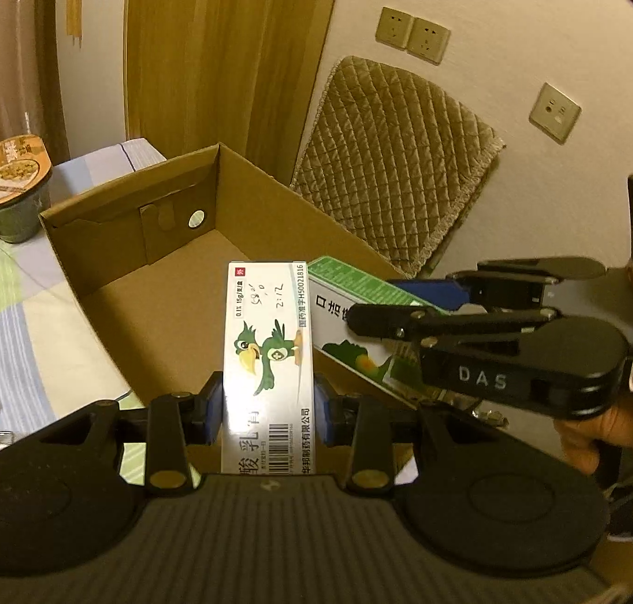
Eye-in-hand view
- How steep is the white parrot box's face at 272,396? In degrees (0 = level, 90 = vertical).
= 19 degrees
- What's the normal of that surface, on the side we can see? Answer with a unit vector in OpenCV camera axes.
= x=0.15, y=-0.32, z=-0.94
